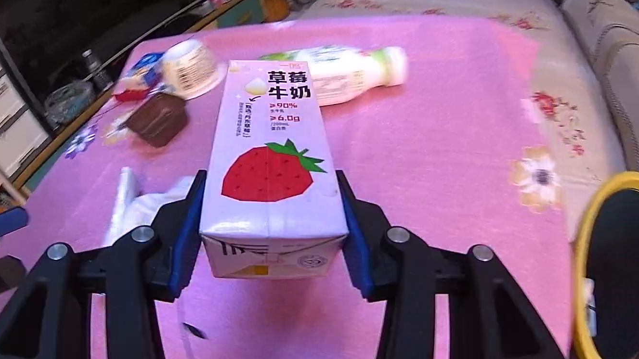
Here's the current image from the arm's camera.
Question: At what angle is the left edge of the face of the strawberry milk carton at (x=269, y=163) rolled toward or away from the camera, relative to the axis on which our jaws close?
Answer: 0°

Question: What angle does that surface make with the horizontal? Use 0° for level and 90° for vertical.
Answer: 16°

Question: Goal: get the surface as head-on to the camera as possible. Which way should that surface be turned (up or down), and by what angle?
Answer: Turn it 43° down

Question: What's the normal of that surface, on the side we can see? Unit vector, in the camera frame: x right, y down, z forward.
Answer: x=0.12, y=-0.64, z=-0.76

